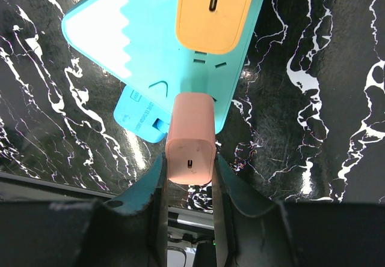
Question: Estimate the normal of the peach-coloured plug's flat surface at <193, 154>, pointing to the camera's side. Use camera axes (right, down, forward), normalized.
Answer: [-0.03, 0.63, -0.78]

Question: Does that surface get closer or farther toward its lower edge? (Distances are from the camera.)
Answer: Farther

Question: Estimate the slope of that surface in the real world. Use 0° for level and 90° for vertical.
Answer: 14 deg

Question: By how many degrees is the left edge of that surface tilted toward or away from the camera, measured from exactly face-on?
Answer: 3 deg away

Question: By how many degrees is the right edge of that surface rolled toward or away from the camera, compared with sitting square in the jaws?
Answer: 2 deg toward

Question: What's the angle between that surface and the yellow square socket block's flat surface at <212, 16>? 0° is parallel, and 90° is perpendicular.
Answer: 7 deg

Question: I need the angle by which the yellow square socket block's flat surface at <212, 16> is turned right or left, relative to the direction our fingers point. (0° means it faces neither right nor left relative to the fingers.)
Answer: 3 deg left

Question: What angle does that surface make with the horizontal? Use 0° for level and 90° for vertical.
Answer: 12 deg

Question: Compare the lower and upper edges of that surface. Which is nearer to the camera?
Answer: Upper

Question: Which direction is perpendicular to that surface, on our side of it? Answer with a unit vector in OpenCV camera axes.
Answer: [-0.05, 0.72, -0.69]

